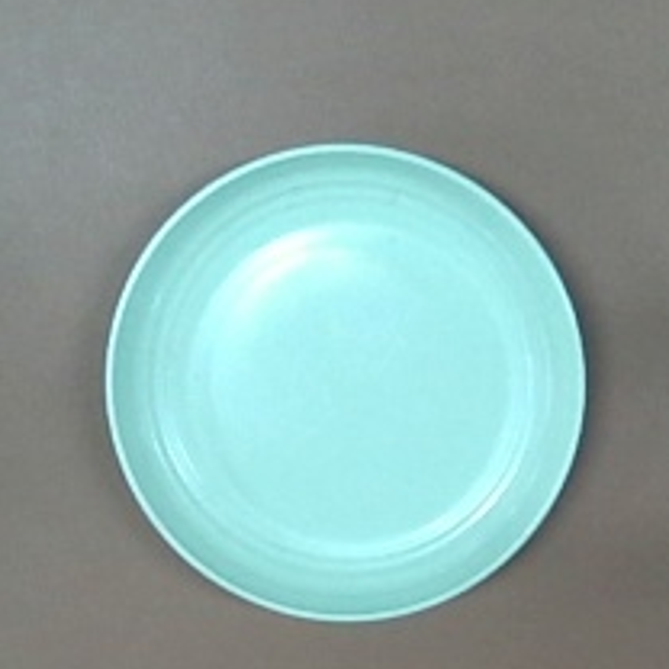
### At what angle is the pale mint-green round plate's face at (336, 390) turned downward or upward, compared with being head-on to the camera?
8 degrees down.

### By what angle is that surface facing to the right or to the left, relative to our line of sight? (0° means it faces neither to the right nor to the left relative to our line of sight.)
4 degrees left.

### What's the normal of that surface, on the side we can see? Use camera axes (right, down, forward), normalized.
x=-0.07, y=0.09, z=-0.99

